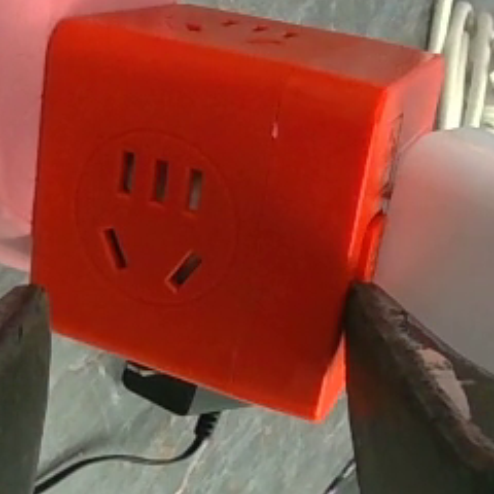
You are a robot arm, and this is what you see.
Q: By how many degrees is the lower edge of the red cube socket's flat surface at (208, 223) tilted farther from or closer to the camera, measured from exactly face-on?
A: farther from the camera by 14°
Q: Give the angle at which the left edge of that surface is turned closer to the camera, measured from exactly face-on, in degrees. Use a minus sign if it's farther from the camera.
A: -21
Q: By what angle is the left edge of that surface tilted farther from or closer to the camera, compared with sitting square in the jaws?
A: farther from the camera by 21°
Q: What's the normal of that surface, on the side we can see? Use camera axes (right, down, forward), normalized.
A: [-0.31, 0.26, -0.91]
